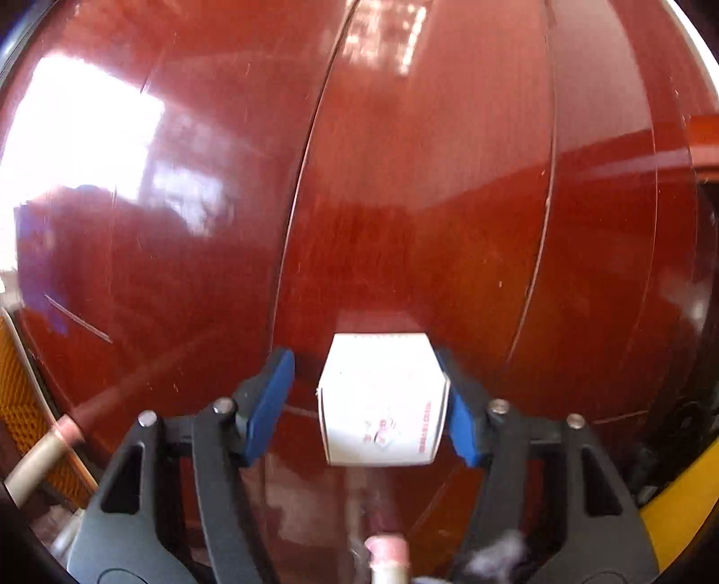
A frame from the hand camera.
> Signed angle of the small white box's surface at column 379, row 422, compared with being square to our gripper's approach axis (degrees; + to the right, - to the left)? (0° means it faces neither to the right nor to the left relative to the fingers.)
-2
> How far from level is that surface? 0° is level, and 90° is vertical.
1°
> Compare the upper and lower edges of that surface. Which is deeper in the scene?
Lower
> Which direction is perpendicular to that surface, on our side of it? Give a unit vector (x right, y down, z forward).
x=-0.04, y=0.21, z=-0.98
